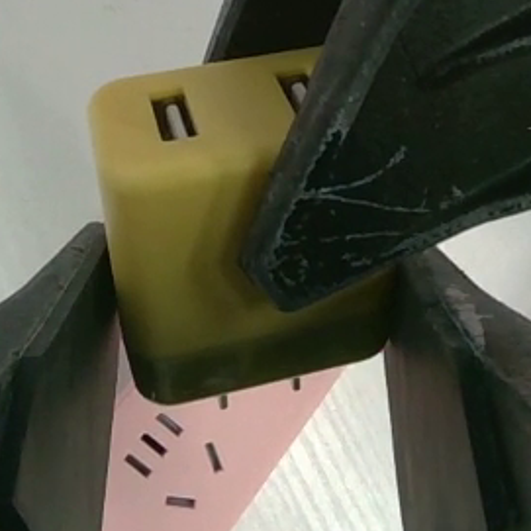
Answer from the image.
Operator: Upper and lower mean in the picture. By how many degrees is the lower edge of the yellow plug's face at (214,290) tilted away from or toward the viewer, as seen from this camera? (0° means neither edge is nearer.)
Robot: 42° away from the viewer.
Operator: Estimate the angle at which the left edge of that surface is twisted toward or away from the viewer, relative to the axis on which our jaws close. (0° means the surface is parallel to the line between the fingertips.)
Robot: 13° toward the viewer.
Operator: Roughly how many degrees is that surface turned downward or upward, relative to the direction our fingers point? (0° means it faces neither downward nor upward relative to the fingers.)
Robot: 18° upward.
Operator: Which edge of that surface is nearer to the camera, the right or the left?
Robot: The left edge.
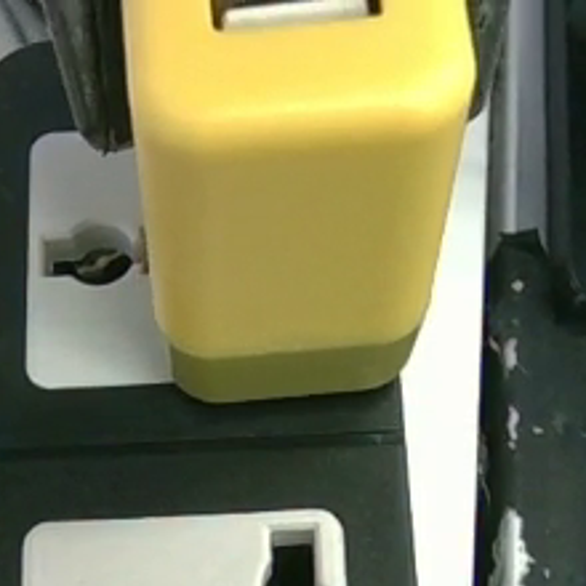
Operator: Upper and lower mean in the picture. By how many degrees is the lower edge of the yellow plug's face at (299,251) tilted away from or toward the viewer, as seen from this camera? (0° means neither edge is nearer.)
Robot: 55° away from the viewer.
